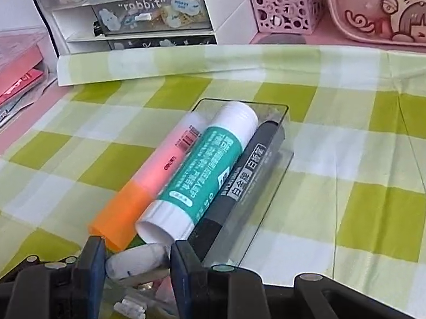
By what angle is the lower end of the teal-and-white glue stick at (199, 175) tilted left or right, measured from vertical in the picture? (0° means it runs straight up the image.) left by 34°
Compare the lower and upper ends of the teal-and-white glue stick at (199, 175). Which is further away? the upper end
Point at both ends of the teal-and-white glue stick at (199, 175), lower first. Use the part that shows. (151, 246) and (246, 104)
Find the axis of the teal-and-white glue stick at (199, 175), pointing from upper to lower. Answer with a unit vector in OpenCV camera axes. (-0.43, 0.66, -0.62)
